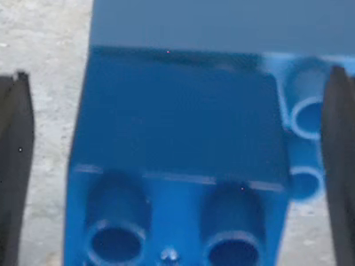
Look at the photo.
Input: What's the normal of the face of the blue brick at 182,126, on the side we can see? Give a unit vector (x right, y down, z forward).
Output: [0.07, -0.62, -0.78]
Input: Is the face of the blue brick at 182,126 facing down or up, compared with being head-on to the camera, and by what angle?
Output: 39 degrees up.
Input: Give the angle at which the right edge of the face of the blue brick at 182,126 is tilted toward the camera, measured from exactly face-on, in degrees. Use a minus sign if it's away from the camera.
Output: -6
